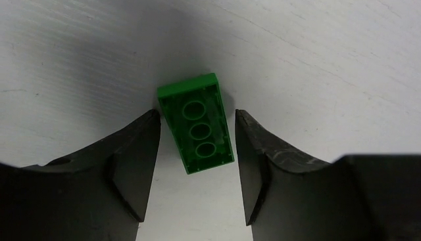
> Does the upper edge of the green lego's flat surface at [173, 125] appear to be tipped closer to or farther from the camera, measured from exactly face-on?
closer
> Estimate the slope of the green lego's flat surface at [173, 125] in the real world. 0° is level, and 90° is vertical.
2 degrees
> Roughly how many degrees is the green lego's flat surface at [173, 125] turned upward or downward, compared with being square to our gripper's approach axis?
up by 19 degrees
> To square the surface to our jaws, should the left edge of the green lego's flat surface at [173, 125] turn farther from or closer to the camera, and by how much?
turn it farther from the camera by 11 degrees
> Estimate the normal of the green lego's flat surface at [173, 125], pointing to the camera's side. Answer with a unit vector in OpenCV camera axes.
[0.20, 0.62, -0.76]
